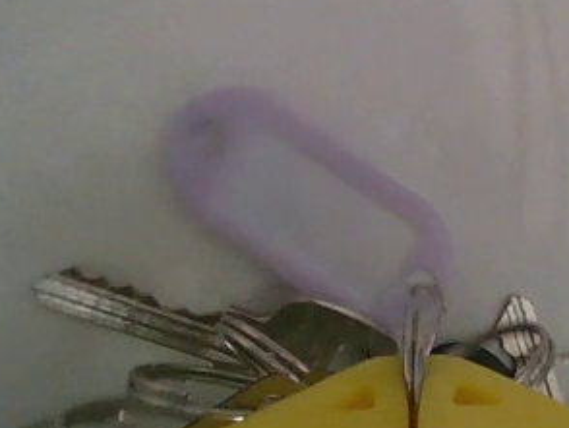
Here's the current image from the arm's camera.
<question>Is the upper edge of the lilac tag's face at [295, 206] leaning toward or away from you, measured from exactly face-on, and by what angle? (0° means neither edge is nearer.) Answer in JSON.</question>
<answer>{"direction": "none", "degrees": 0}</answer>
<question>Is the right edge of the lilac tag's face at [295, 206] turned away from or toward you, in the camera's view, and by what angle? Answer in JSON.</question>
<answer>{"direction": "away", "degrees": 12}</answer>
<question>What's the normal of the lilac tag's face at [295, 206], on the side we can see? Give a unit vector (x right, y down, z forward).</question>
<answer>[0.20, 0.01, -0.98]</answer>
